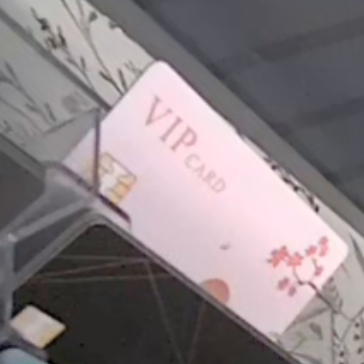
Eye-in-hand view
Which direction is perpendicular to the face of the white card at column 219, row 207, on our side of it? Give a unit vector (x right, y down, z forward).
[0.55, 0.45, -0.70]

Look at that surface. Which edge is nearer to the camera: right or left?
Left.

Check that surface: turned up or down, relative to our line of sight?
Down.

